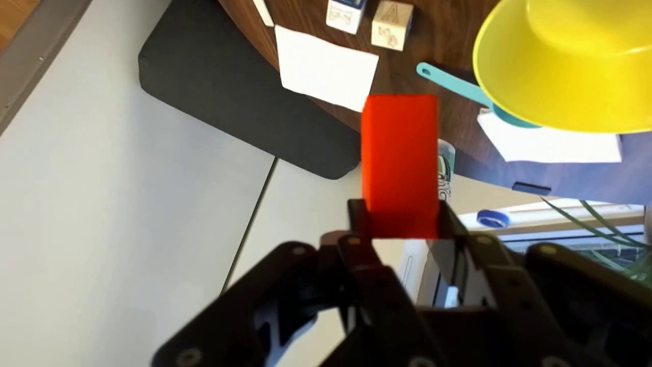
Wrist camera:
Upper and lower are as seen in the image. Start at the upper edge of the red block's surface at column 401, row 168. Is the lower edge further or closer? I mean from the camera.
Closer
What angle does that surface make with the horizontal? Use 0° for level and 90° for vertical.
80 degrees
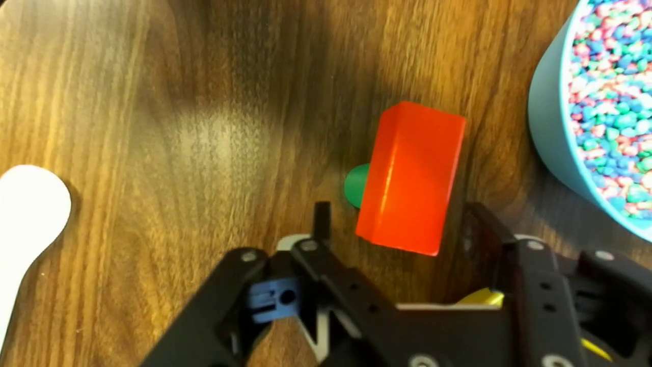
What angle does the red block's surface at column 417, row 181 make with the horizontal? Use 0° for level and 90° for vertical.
3 degrees
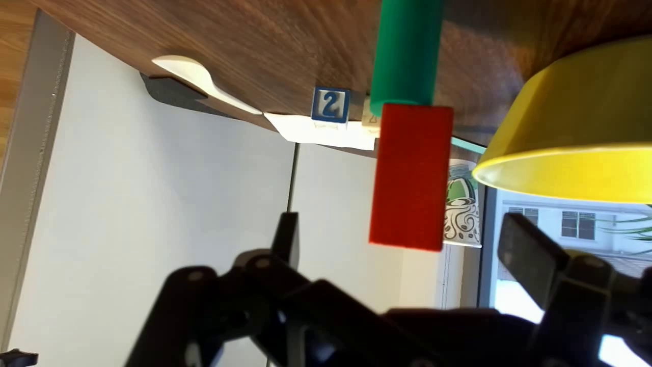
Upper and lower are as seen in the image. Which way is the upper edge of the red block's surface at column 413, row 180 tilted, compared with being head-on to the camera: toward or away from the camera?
Away
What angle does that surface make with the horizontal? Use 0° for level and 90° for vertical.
88 degrees
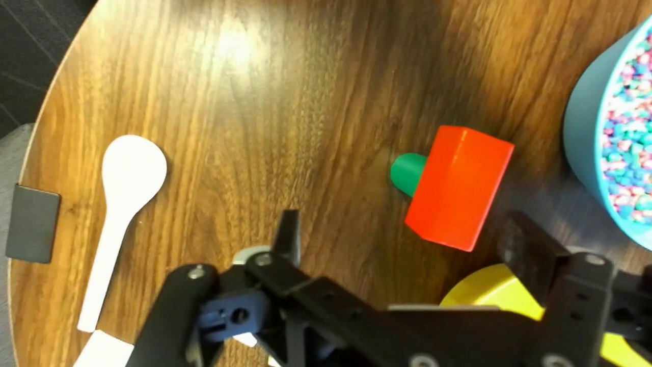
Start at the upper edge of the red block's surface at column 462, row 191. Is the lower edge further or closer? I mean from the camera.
Further
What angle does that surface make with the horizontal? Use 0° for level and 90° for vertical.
4 degrees
